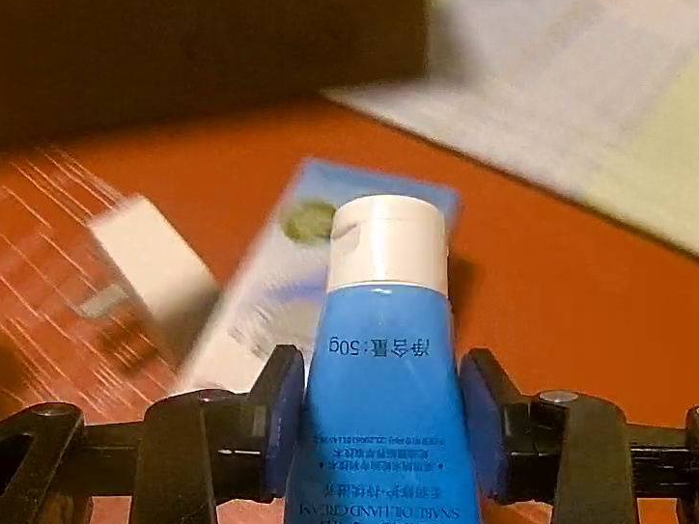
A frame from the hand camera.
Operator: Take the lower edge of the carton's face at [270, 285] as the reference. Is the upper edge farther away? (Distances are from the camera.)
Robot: Yes
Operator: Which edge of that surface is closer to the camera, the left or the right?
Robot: The right edge
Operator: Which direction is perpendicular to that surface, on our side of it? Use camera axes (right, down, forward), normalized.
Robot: [-0.10, -0.63, -0.77]
